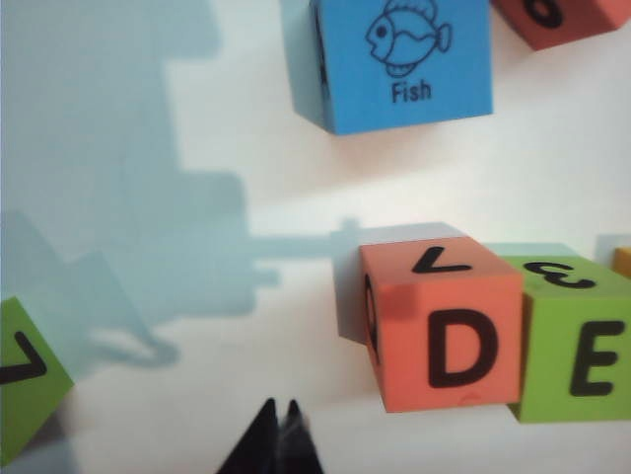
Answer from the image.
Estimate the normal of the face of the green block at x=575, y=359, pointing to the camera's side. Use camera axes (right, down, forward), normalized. (0.04, 0.25, -0.97)
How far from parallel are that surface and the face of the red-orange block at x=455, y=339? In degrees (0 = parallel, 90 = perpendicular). 1°.
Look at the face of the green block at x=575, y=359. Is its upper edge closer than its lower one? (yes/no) Yes.
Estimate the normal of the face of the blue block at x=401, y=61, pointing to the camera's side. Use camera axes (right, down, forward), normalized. (0.04, 0.26, -0.97)
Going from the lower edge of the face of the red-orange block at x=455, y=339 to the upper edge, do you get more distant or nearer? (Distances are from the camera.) Nearer.
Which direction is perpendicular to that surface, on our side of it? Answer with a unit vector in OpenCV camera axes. (0.03, 0.27, -0.96)
